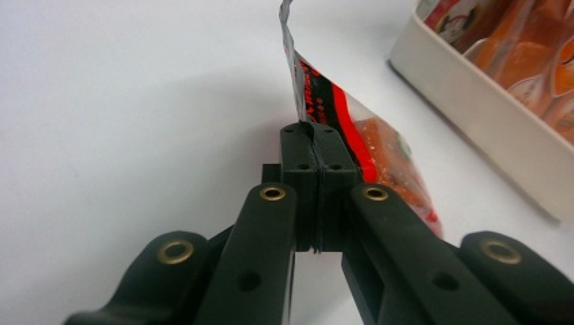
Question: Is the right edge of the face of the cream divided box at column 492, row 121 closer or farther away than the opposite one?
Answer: Closer.

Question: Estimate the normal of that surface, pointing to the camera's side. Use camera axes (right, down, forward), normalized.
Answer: [-0.78, 0.43, -0.45]

